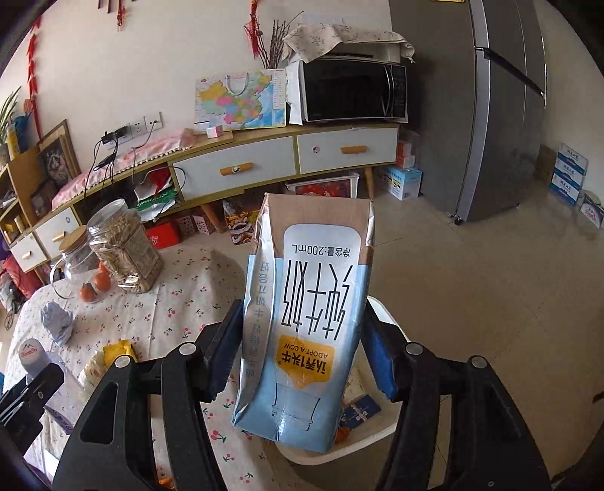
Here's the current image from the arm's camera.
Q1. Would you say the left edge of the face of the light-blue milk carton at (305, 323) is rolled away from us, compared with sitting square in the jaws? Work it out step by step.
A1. Normal (right, down, forward): x=-0.21, y=-0.25, z=-0.95
Line between the fingertips: x=1.00, y=0.00, z=0.00
Result: Yes.

